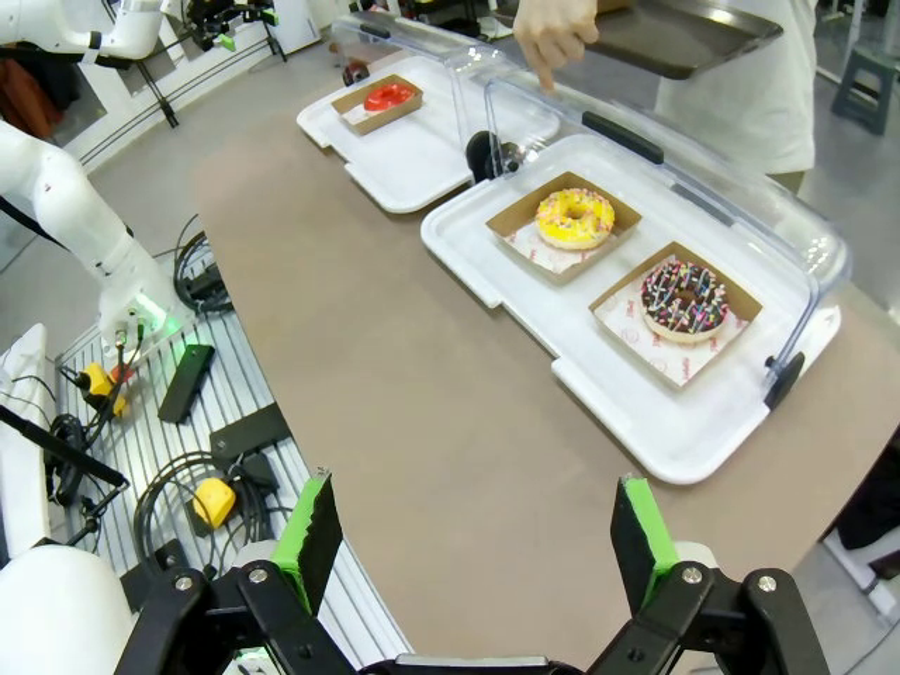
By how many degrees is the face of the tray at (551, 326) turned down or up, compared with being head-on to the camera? 35° up.
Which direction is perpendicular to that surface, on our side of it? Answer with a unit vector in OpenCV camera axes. (-0.21, -0.56, -0.80)
